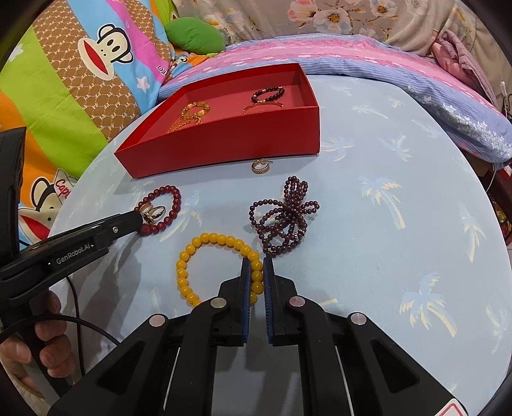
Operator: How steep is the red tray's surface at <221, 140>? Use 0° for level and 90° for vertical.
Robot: 89°
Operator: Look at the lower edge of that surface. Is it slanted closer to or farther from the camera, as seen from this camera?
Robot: farther from the camera
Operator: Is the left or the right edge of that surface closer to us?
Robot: the right edge
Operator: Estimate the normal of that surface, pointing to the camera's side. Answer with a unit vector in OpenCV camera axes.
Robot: x=-0.10, y=0.80, z=-0.59
